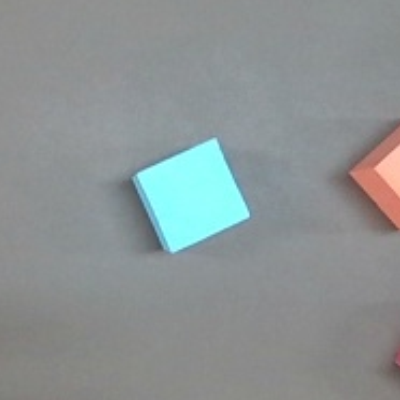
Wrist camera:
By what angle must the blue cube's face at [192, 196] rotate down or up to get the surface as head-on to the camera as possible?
turn it 2 degrees down
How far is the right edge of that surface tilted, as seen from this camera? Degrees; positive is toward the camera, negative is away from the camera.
-5
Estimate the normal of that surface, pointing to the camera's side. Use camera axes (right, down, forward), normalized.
(0.10, -0.03, -0.99)
